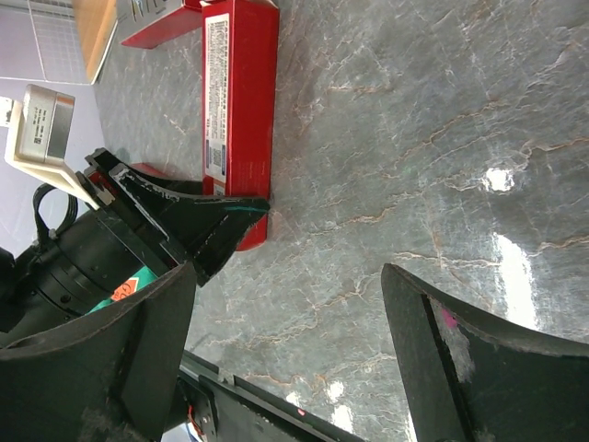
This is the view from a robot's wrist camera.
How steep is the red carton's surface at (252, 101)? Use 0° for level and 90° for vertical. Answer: 89 degrees
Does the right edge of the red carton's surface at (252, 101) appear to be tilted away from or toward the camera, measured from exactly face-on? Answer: away
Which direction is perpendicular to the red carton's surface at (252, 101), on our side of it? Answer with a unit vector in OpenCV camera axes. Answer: (0.62, 0.31, -0.72)
